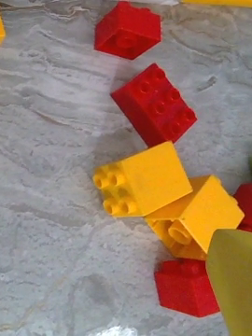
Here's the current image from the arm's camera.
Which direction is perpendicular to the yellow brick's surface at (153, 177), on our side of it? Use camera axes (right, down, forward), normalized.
x=0.53, y=-0.09, z=-0.84
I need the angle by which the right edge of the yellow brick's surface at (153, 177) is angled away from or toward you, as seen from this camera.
36° away.
